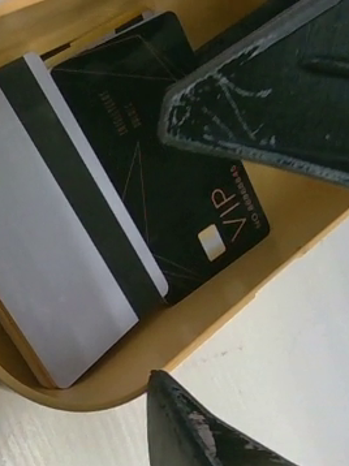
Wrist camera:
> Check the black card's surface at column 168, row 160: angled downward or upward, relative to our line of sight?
Upward.
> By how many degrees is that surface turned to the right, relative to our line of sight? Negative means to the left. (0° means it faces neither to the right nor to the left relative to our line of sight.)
40
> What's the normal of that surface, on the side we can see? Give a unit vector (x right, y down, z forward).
x=0.63, y=-0.15, z=-0.76
